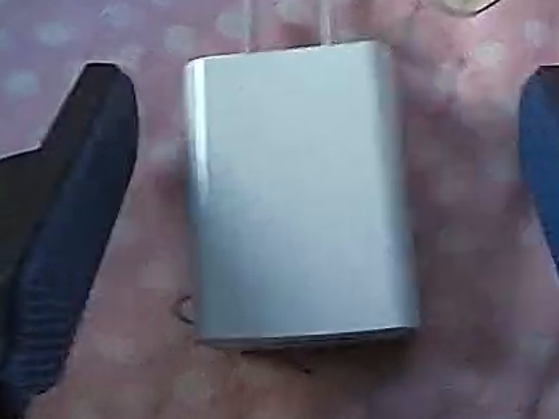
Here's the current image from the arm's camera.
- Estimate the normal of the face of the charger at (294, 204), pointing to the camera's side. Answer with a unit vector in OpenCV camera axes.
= (-0.13, -0.17, -0.98)
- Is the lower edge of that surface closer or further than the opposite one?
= Closer.
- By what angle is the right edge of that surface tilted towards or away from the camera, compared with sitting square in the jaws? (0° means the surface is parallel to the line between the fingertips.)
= 5° towards the camera.
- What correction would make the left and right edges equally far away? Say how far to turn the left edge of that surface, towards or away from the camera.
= Turn it 6° towards the camera.
